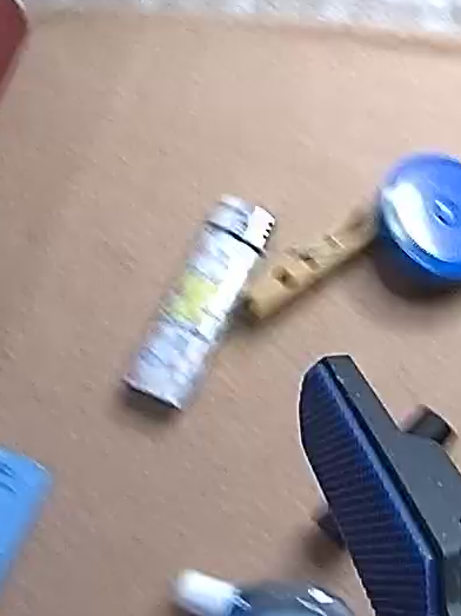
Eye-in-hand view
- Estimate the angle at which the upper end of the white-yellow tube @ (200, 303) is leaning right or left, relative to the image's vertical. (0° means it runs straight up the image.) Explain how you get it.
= Ends: upper (250, 201); lower (148, 403)
Result: Right by 27°
